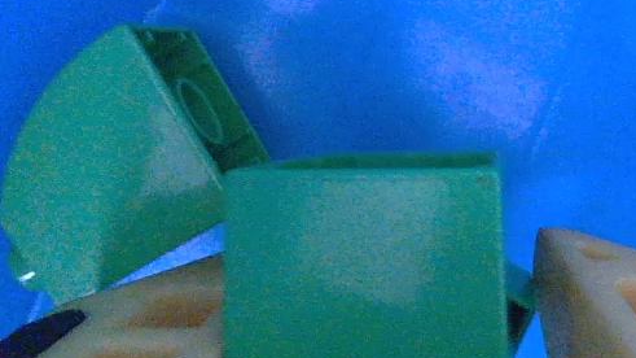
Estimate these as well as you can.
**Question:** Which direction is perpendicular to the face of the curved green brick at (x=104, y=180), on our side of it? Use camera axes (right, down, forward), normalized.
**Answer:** [-0.22, 0.25, -0.94]

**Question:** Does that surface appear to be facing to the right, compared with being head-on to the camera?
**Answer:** No

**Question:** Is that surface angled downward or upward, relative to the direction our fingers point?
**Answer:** Up

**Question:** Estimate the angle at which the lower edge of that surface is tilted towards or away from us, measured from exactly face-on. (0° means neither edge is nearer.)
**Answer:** 16 degrees away

